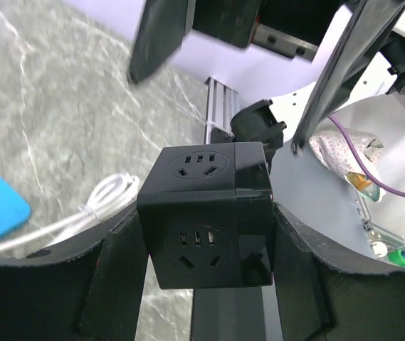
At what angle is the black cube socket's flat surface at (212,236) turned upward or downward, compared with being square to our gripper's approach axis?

Upward by 28 degrees.

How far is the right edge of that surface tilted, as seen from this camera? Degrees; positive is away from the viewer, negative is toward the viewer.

-4

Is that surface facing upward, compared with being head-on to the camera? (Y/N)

N

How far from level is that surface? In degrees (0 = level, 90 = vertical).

69 degrees.

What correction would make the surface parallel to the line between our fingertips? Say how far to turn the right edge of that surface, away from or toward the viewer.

Turn it away from the viewer by 1 degree.

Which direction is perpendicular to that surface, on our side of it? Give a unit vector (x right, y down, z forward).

[-0.09, 0.38, -0.92]

